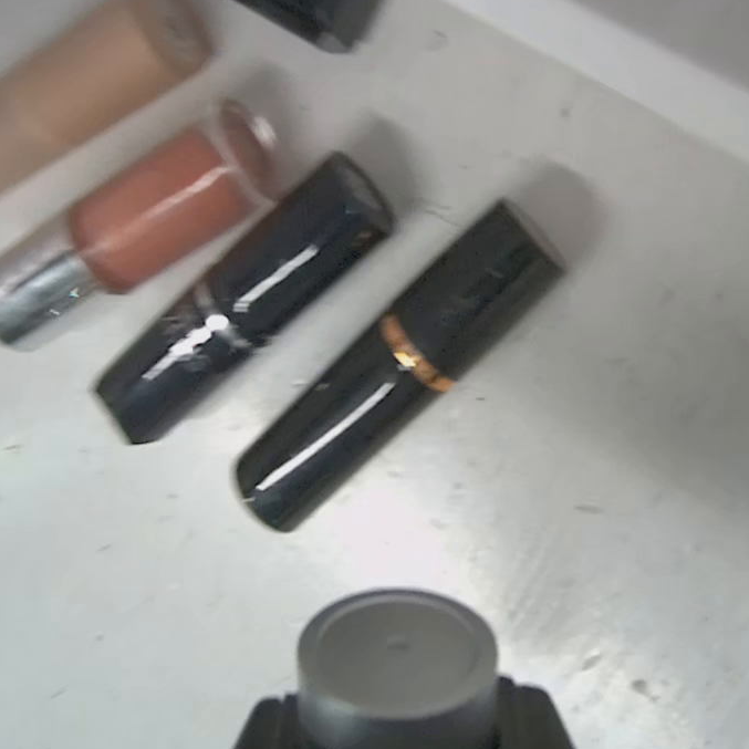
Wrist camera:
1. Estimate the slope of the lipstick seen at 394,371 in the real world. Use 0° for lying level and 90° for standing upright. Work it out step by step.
Ends: right 538,233; left 250,509
Axis, left to right (right, down, forward): (0.69, -0.63, -0.35)
Up: (-0.29, 0.20, -0.94)
Result: 0°
